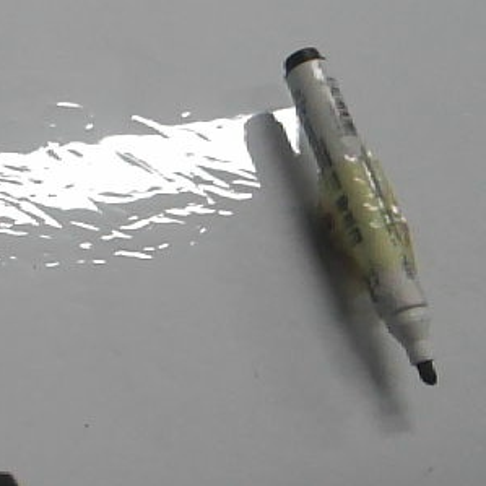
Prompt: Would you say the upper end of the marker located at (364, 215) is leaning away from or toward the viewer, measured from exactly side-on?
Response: away from the viewer

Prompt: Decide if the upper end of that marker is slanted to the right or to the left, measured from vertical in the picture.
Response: to the left

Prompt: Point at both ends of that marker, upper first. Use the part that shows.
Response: (296, 51) and (435, 384)

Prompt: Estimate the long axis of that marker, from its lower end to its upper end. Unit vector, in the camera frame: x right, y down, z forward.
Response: [-0.31, -0.90, 0.31]

